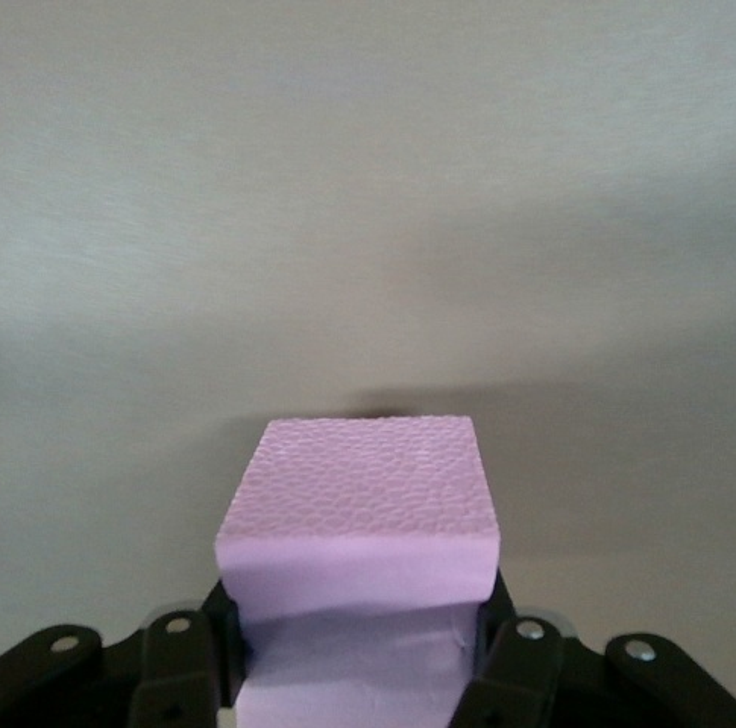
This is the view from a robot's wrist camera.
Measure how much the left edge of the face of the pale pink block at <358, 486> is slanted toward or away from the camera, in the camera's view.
1 degree away
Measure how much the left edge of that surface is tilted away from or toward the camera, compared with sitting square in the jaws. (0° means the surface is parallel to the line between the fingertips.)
2 degrees toward
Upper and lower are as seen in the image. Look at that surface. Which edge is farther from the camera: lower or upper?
upper
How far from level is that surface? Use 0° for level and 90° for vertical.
82 degrees
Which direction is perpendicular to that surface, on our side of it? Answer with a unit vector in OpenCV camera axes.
[0.00, -0.94, -0.34]
